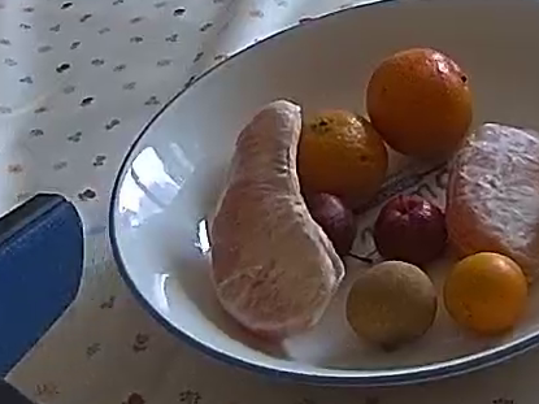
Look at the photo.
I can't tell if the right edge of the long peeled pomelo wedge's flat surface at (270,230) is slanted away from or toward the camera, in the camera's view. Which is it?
Toward
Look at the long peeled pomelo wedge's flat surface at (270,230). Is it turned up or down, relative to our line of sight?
Up
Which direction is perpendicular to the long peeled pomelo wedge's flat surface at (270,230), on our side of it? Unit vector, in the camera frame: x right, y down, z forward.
[-0.52, -0.46, -0.72]
